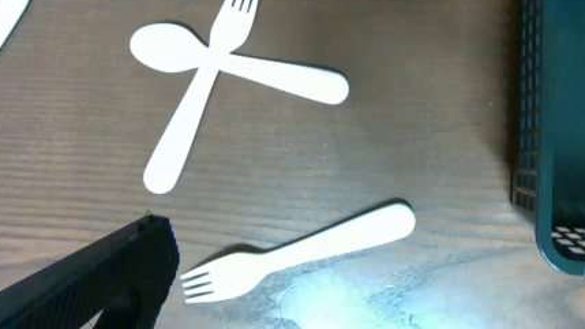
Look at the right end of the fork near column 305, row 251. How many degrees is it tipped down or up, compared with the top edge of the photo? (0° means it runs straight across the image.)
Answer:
18 degrees up.
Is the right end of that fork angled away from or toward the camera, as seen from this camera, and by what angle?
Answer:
11 degrees toward the camera.
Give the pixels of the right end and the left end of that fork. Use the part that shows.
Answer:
column 414, row 214 and column 183, row 291
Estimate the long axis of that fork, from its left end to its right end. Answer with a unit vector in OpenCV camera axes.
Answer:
[0.94, -0.29, -0.15]
